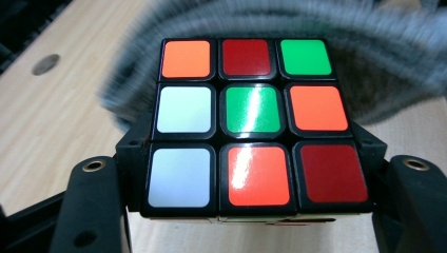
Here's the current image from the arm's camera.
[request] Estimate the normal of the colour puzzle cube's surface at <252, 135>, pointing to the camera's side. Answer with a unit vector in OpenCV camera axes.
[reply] (-0.02, -0.40, -0.92)
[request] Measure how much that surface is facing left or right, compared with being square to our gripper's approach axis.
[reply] left by 2 degrees
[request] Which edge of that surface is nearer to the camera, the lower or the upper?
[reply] lower
